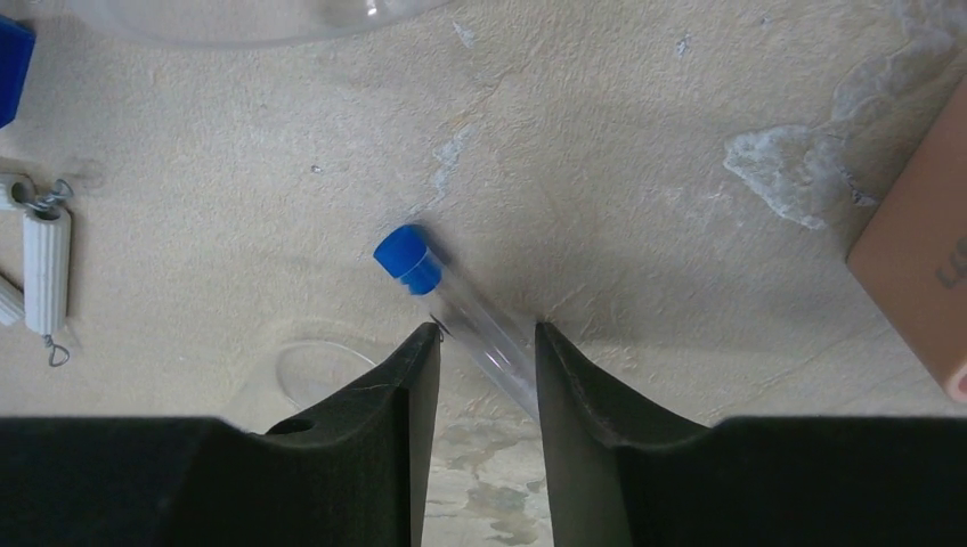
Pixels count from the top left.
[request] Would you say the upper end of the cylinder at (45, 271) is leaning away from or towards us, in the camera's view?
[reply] Towards
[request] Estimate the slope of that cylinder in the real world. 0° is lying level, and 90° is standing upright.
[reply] 1°
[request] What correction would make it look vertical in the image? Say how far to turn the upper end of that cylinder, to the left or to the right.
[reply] Turn it 2° left
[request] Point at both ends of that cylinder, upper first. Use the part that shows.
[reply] (48, 206) and (43, 335)
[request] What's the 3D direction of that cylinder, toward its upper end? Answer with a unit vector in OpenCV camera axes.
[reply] (0.53, -0.64, -0.56)
